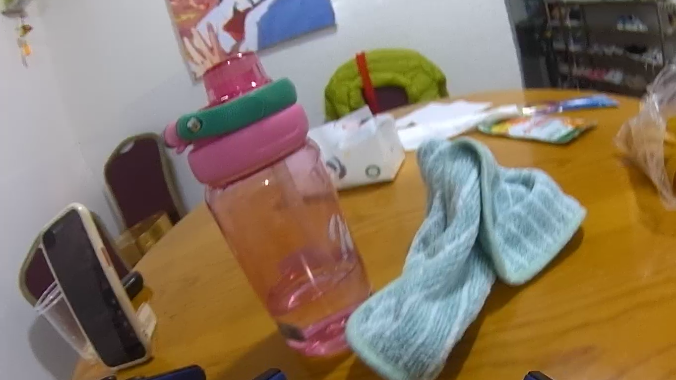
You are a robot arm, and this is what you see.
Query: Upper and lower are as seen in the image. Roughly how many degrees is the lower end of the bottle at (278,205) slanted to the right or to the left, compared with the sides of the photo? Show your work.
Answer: Ends: lower (344,350); upper (224,59)
Result: 23 degrees right.
